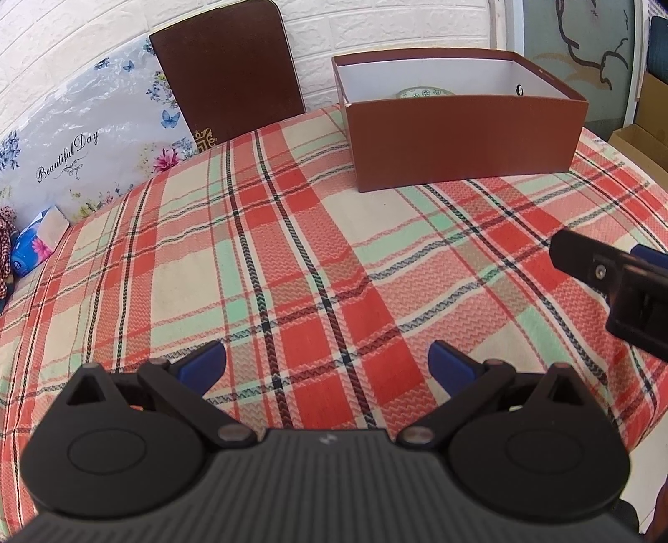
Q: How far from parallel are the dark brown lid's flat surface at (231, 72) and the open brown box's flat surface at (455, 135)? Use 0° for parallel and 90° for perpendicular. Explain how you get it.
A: Normal (right, down, forward): x=0.32, y=0.65, z=-0.69
Other normal: x=0.07, y=0.82, z=-0.57
Result: 19 degrees.
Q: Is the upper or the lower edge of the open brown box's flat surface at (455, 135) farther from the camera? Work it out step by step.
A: Normal (right, down, forward): x=0.07, y=0.82, z=-0.57
Result: The lower edge.
